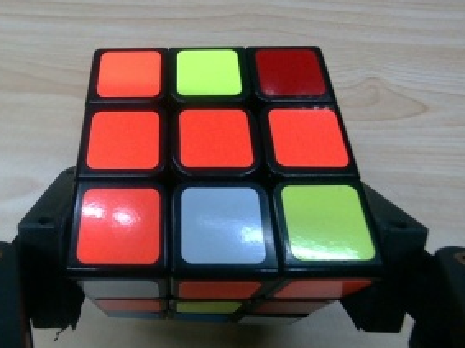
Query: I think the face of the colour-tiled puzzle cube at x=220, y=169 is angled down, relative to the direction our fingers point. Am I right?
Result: No.
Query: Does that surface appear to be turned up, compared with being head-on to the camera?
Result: Yes.
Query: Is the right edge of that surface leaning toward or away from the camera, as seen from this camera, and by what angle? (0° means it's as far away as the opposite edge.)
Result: 7° away from the camera.
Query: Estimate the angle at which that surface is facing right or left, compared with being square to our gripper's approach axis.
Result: 3° left.
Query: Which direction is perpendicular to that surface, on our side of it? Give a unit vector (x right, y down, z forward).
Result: x=0.13, y=-0.45, z=-0.88
